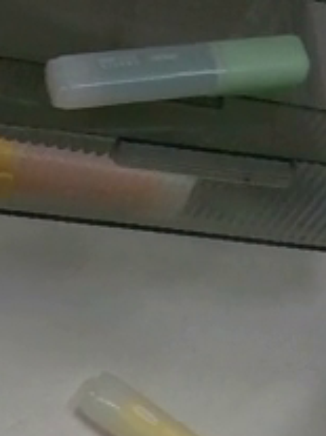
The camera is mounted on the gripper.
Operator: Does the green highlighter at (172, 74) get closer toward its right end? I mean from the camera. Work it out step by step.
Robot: Ends: right (310, 63); left (45, 84)
Axis, left to right (right, down, forward): x=0.92, y=-0.05, z=0.38
Result: no
